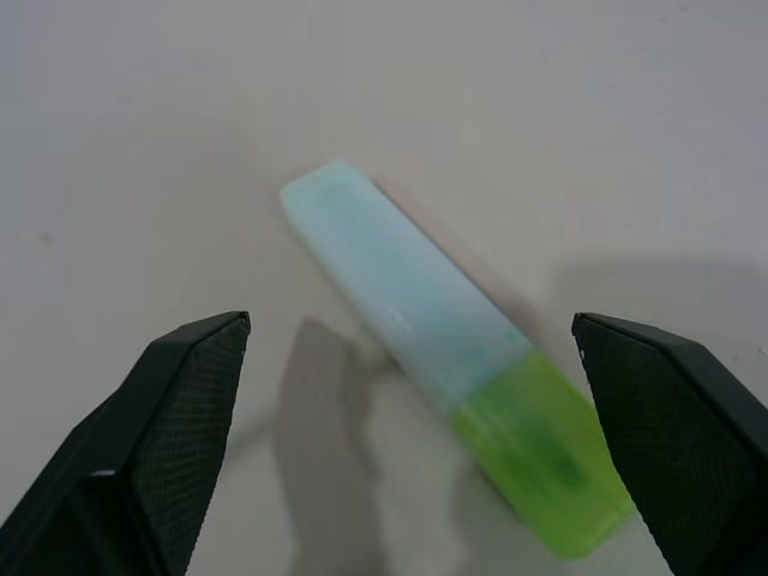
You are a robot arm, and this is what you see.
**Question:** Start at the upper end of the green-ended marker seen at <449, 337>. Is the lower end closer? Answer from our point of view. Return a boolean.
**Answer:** True

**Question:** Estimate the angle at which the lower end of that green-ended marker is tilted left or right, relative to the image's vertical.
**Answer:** 40 degrees right

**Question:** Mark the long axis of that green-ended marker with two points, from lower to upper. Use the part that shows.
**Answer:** <612, 533> and <308, 167>

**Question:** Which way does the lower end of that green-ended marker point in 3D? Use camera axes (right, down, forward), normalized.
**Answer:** (0.55, 0.69, -0.47)

